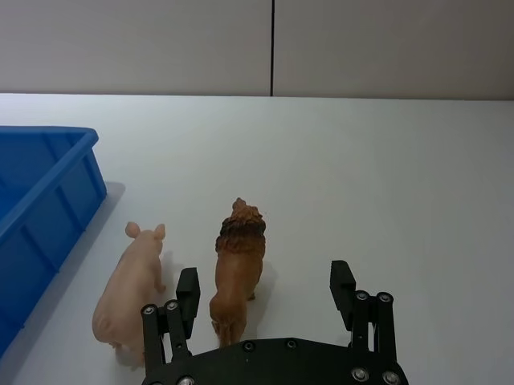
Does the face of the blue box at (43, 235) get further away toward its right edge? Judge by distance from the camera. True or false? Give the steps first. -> Normal (right, down, forward): [1.00, 0.09, 0.02]
Result: true
